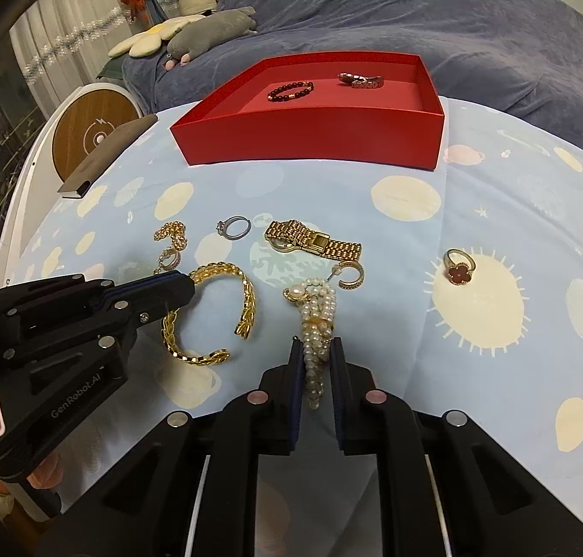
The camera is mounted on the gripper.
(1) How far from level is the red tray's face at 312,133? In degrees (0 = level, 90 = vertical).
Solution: 90°
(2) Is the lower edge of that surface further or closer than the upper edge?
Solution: further
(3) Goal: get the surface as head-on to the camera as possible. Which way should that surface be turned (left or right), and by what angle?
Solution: turn it right by 16°
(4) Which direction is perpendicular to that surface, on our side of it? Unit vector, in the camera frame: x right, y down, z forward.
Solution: x=-0.28, y=0.86, z=-0.42
